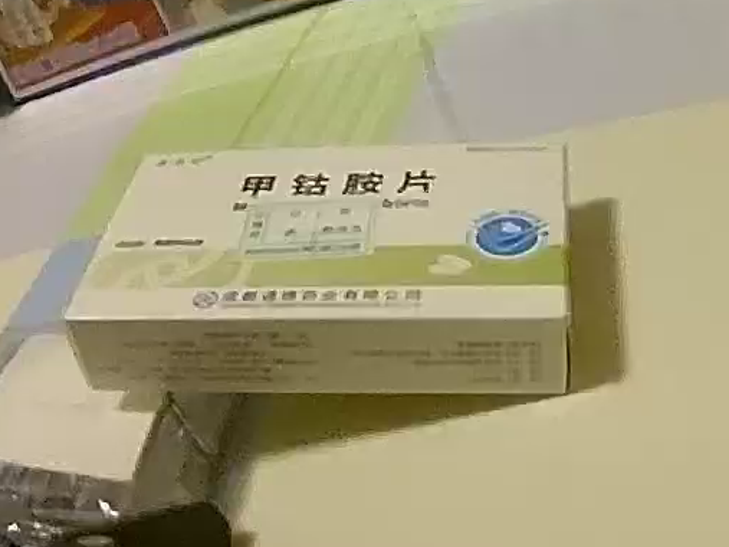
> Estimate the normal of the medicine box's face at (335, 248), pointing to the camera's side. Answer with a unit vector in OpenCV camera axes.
(-0.12, -0.77, -0.62)
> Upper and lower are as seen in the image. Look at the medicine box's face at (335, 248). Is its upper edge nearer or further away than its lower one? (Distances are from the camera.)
Further away.
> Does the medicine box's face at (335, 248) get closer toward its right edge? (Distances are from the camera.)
Yes.
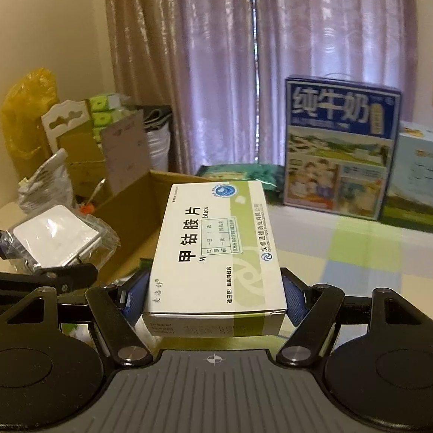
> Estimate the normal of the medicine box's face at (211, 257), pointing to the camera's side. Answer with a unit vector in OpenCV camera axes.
(-0.07, -0.76, -0.64)
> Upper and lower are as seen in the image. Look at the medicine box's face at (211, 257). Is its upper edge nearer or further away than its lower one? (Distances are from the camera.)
Further away.
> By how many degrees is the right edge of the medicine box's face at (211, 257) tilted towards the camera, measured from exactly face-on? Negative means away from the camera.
6
